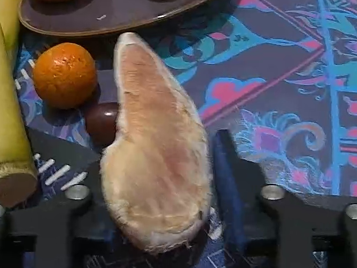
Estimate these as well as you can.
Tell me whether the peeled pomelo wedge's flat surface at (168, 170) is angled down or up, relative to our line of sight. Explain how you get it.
Normal (right, down, forward): [0.43, -0.56, -0.71]
Result: up
